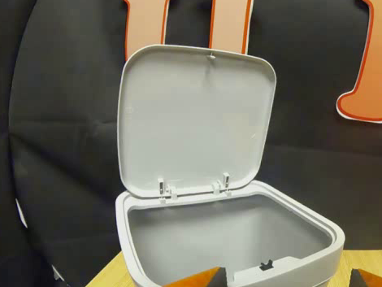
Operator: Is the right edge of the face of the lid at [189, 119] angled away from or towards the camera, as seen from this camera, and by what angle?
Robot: 19° away from the camera.
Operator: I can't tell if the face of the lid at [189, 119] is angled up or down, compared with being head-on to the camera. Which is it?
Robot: Down.
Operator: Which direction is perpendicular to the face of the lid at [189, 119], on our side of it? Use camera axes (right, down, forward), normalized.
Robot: (0.33, 0.32, -0.89)
